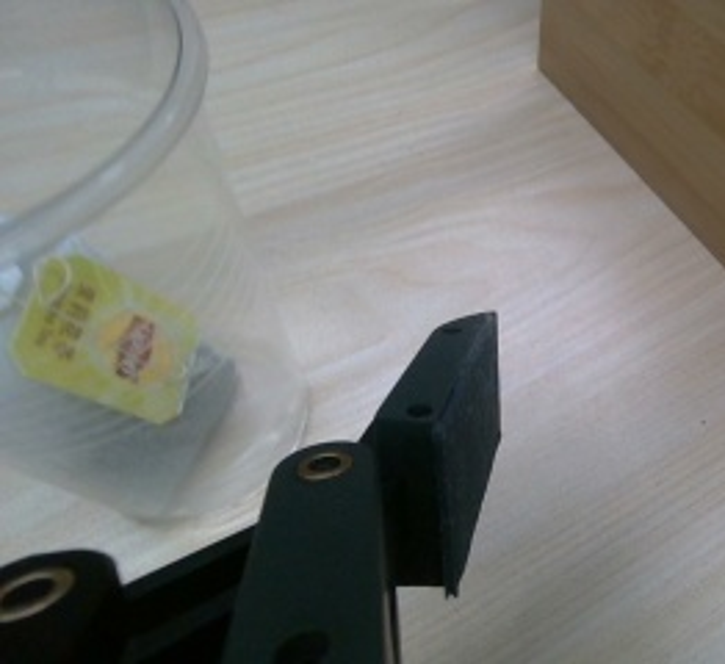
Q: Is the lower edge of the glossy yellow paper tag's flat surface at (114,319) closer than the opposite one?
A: No
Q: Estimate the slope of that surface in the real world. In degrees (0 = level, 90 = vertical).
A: 84°
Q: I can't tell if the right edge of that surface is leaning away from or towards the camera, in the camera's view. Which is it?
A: Away
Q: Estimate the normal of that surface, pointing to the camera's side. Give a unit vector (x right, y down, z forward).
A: x=0.69, y=0.59, z=-0.43
